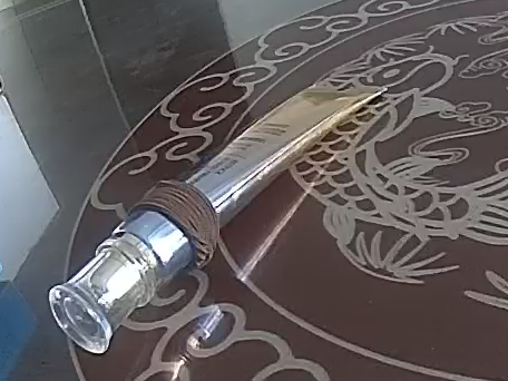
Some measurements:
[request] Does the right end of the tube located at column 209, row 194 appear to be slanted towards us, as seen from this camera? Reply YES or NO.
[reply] NO
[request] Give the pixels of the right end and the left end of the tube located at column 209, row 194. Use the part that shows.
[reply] column 368, row 71 and column 66, row 334
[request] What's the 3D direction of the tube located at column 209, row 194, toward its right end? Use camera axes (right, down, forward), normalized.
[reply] x=0.54, y=-0.47, z=0.70
